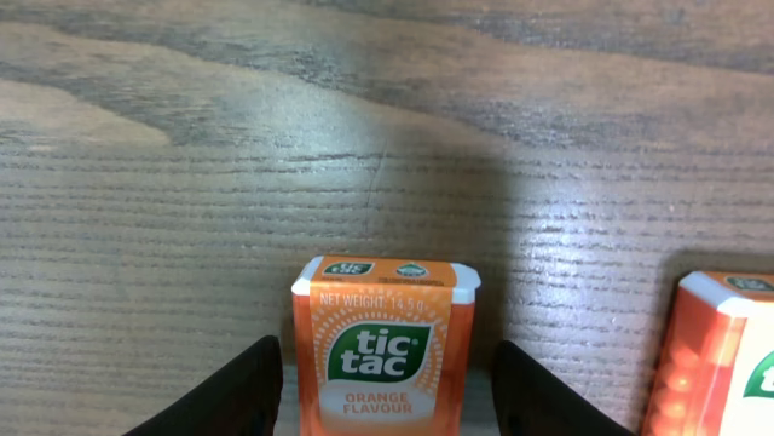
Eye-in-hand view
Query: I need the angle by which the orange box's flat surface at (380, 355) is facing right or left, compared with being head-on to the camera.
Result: 4 degrees left
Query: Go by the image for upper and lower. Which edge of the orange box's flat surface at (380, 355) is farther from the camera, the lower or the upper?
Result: lower
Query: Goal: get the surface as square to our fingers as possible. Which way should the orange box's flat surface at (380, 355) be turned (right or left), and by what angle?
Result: turn it 1 degree left
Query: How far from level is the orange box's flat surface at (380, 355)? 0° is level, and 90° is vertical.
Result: 1 degree
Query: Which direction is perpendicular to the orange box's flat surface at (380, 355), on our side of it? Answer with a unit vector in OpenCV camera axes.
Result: x=-0.04, y=0.24, z=-0.97
